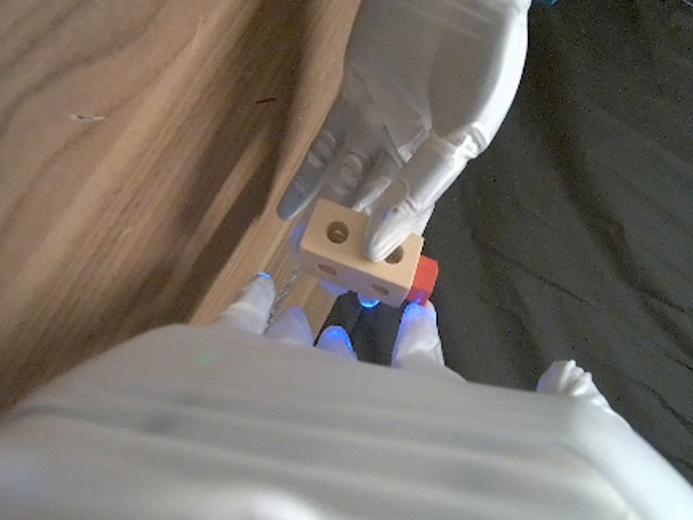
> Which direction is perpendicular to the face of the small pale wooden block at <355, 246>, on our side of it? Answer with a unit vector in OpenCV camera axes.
x=0.03, y=-0.38, z=-0.92
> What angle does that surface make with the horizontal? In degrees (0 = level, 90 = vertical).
86 degrees
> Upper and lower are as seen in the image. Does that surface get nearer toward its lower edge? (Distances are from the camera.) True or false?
true
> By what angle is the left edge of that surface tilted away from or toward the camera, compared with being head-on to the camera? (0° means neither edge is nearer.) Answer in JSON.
{"direction": "toward", "degrees": 4}
